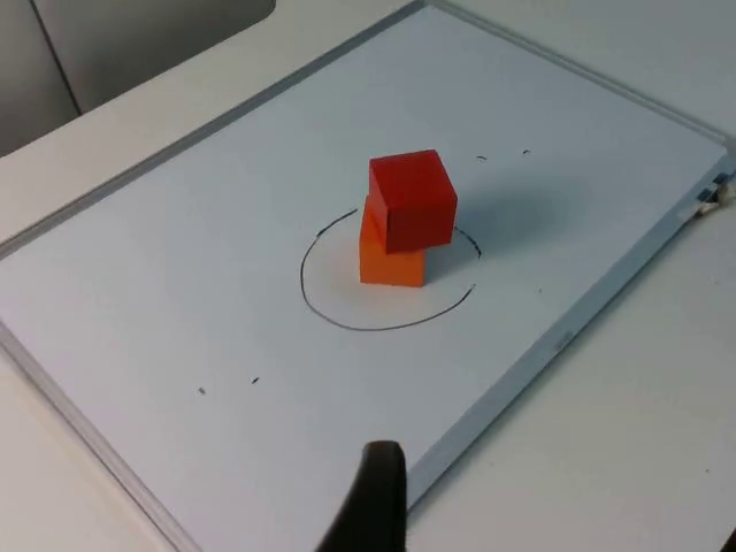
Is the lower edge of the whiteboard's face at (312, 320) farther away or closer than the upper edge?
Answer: Closer
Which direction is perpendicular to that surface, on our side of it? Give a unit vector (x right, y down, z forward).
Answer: x=-0.02, y=-0.63, z=-0.77
